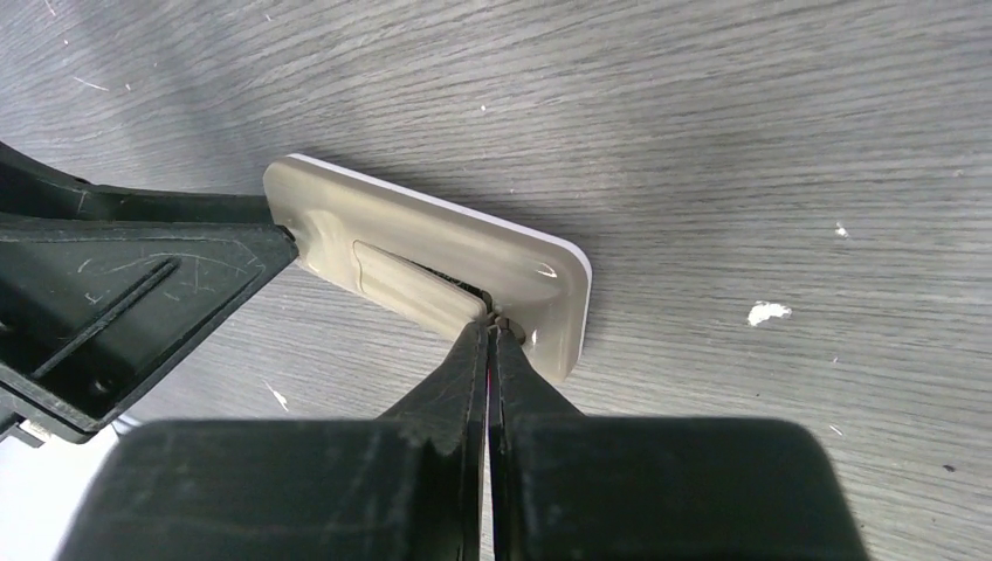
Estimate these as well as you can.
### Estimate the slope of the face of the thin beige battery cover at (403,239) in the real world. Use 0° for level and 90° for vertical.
4 deg

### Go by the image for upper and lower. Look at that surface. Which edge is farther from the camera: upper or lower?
Lower

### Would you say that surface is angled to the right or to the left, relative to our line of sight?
Left

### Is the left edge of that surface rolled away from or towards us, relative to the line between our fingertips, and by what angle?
33 deg away

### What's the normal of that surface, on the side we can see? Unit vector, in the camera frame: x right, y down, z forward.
[-0.55, 0.33, -0.77]

